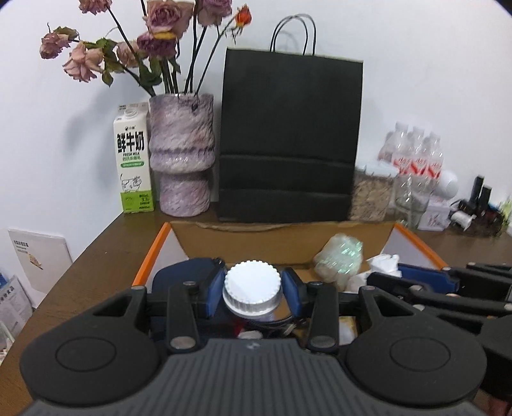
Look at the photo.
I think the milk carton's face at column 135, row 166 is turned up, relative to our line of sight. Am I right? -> No.
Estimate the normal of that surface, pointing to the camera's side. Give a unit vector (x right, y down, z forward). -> (0.26, 0.37, -0.89)
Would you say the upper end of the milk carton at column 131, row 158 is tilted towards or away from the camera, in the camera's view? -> Towards.
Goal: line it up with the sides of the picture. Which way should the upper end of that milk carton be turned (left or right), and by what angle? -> Turn it 6° right.
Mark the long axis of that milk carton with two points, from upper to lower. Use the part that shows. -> column 127, row 104 and column 139, row 213
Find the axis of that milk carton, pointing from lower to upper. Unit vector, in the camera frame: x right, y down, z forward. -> (0.01, -0.93, -0.37)
